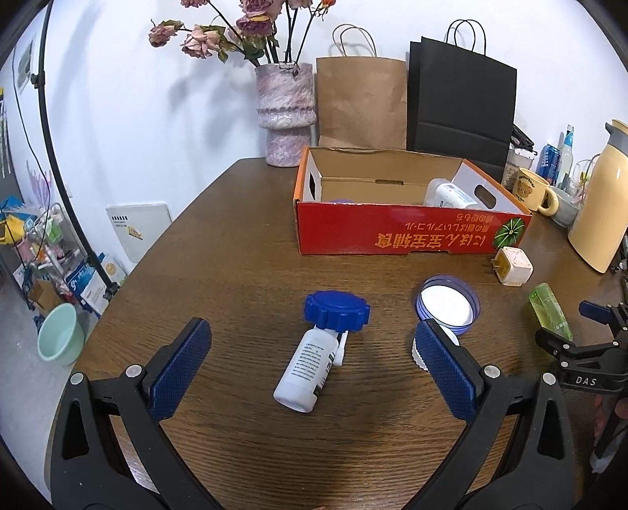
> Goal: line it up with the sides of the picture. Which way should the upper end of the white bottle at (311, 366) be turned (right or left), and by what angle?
turn it left by 27°
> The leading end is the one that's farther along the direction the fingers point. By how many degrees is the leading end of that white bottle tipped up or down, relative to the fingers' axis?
up by 23°
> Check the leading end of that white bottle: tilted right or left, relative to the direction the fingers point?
right
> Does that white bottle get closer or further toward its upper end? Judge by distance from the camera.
further
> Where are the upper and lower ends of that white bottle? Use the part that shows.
(332, 324) and (289, 407)
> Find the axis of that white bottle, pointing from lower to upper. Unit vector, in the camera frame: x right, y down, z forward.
x=0.40, y=-0.58, z=0.71
